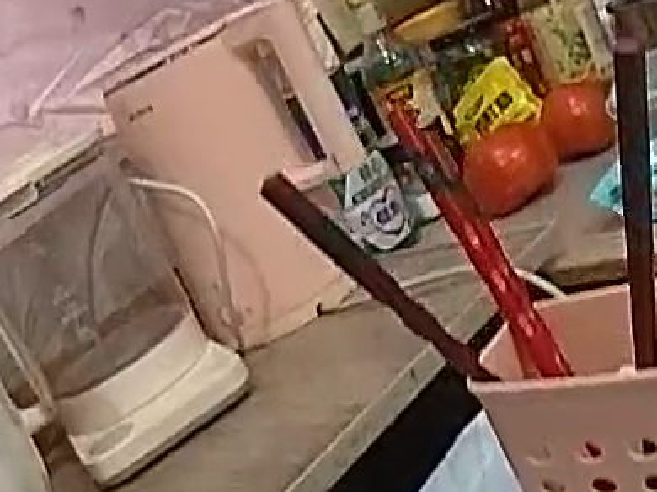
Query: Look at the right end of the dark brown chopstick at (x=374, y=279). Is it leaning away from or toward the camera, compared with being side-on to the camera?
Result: Away
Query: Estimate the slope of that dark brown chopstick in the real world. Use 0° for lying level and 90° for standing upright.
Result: 69 deg
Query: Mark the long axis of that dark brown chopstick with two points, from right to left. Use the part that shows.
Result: (x=484, y=380) and (x=265, y=177)
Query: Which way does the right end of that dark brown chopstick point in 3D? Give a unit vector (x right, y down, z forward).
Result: (0.71, 0.64, 0.30)
